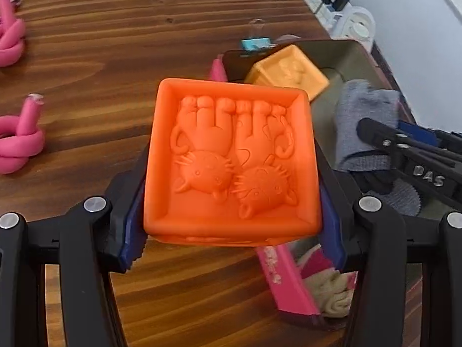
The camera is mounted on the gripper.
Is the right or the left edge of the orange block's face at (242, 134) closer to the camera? The left edge
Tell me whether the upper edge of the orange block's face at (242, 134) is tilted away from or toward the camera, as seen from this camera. Away from the camera
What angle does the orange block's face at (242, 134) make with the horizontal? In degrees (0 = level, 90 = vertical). 8°
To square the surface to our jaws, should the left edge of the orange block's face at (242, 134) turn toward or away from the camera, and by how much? Turn it away from the camera by 7°
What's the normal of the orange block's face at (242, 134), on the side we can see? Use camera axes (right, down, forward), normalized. [0.13, -0.25, -0.96]
